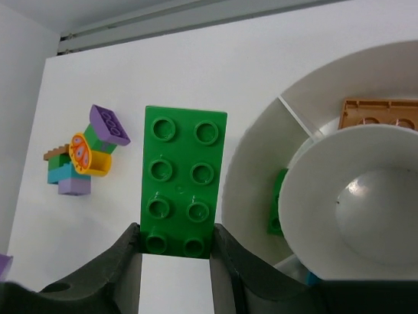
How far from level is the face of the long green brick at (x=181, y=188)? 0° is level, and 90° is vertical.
40°

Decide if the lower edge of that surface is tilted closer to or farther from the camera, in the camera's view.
Farther

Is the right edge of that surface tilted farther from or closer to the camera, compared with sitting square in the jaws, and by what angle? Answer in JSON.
{"direction": "closer", "degrees": 4}

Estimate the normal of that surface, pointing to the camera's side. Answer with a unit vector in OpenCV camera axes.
(0.02, 0.13, -0.99)

